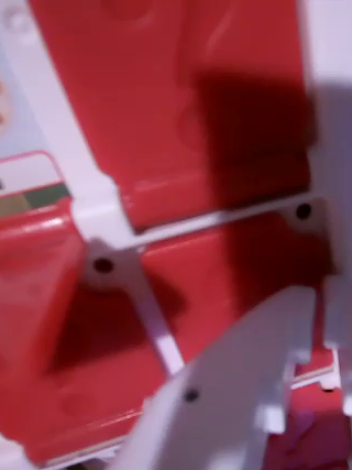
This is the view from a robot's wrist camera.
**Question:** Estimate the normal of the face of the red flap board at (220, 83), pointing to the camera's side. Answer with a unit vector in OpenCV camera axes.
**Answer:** x=0.01, y=0.43, z=-0.90

